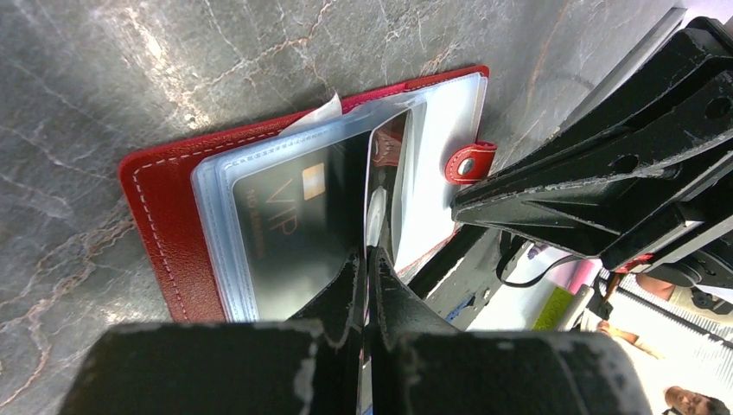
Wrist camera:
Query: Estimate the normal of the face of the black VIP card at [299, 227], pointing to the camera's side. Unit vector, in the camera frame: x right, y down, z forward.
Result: x=0.66, y=0.44, z=-0.61
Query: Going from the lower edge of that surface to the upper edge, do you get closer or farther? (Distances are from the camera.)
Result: Closer
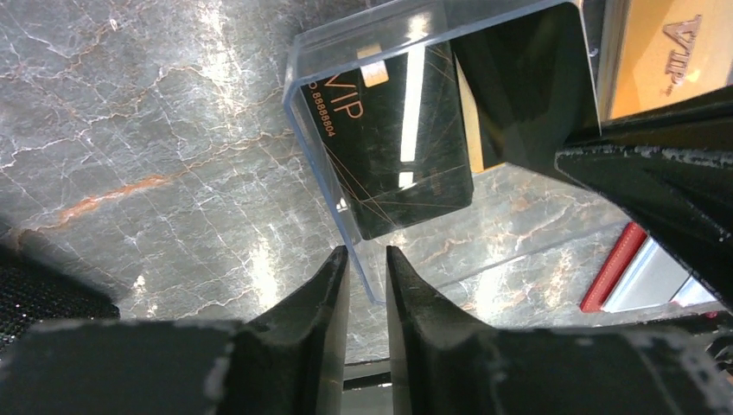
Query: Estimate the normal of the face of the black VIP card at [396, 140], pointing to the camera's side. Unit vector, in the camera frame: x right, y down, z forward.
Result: x=0.16, y=0.56, z=-0.81
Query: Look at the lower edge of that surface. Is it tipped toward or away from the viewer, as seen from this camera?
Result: Away
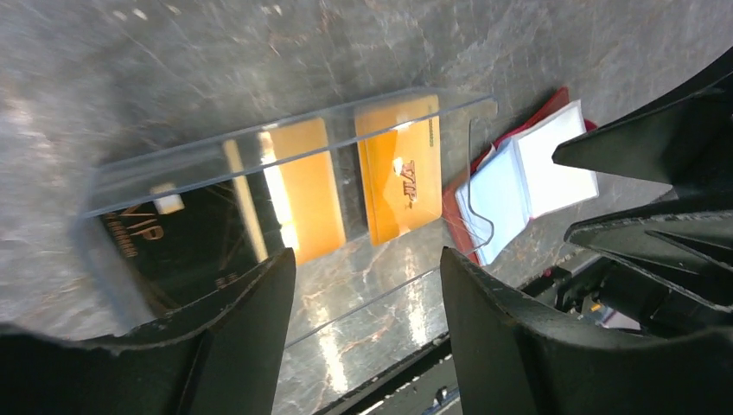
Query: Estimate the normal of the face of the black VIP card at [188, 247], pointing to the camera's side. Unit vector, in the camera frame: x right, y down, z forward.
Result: x=0.54, y=0.32, z=-0.78
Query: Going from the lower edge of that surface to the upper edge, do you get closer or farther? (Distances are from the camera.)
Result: Closer
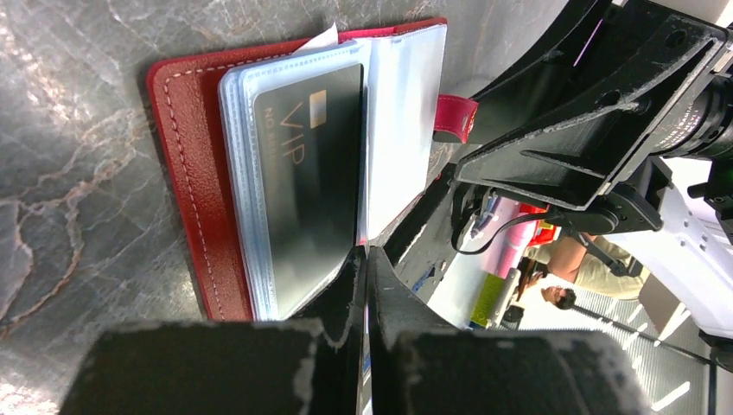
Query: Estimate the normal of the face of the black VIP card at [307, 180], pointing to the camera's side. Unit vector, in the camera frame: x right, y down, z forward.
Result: x=0.82, y=0.34, z=-0.45
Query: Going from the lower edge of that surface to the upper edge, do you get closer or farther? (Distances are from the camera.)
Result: Closer
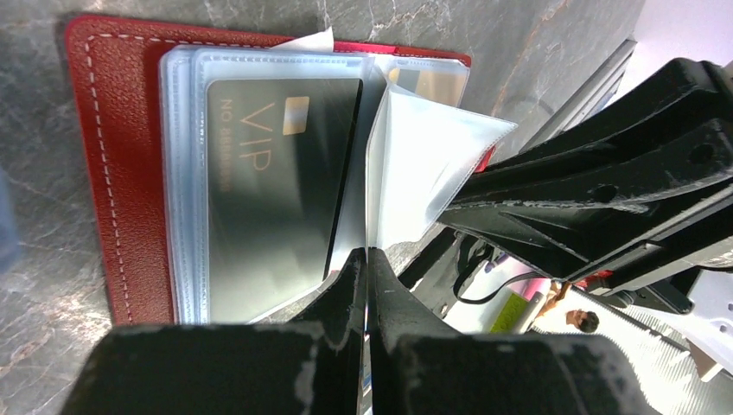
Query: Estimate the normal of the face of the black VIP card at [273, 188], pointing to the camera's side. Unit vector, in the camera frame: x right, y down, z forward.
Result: x=0.72, y=0.46, z=-0.52
